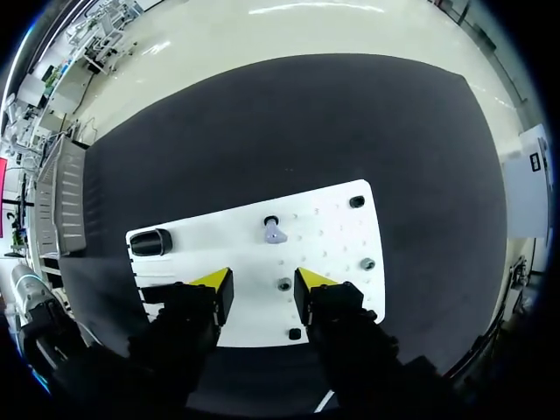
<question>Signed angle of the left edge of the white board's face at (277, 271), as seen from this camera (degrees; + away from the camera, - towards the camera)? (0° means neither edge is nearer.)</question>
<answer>5</answer>
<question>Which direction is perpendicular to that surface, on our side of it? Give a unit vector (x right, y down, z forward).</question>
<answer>[-0.08, -0.04, -1.00]</answer>
